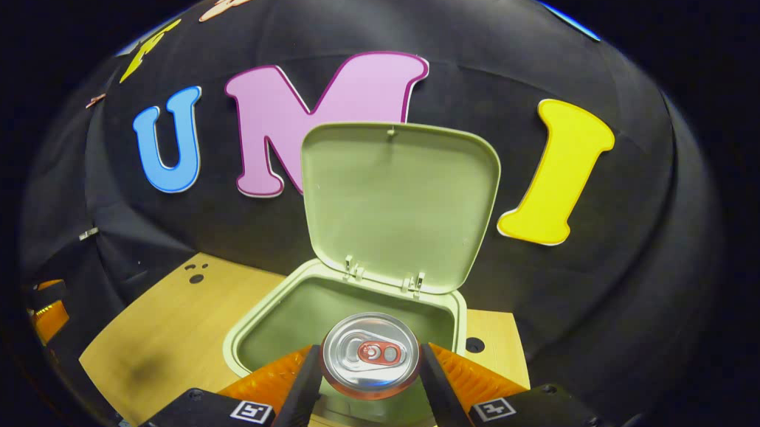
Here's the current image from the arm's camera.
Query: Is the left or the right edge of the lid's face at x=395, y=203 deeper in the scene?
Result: left
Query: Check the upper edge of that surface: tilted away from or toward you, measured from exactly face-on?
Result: toward
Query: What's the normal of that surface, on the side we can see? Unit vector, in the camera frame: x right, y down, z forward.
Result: x=-0.35, y=0.42, z=-0.84
